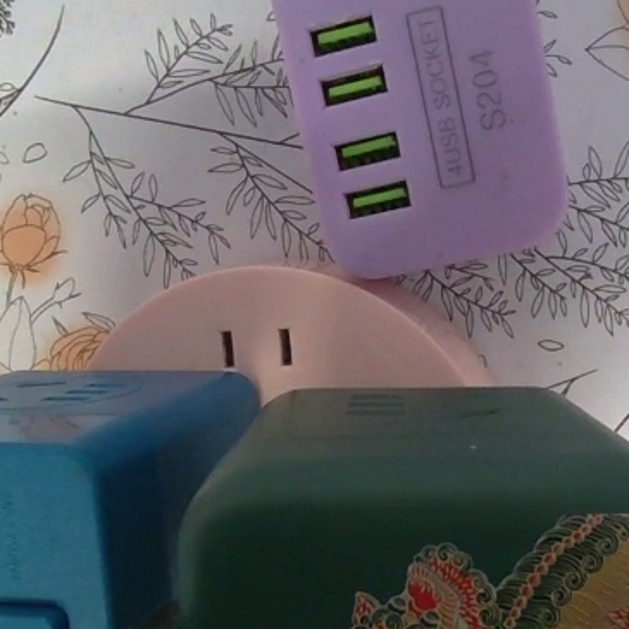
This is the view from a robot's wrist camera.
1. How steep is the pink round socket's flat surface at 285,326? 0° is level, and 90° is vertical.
4°.
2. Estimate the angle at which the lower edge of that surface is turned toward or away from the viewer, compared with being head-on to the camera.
9° away.
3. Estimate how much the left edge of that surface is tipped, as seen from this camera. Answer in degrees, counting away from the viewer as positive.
17
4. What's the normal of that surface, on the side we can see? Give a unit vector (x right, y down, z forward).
(-0.26, 0.14, -0.96)
